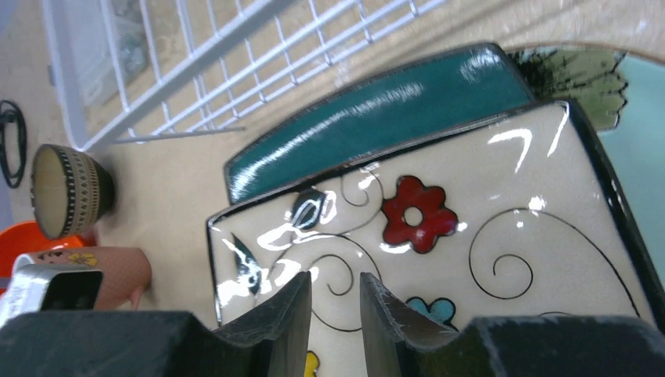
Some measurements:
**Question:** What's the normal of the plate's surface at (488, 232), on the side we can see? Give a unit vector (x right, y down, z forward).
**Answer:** x=-0.48, y=0.02, z=-0.88

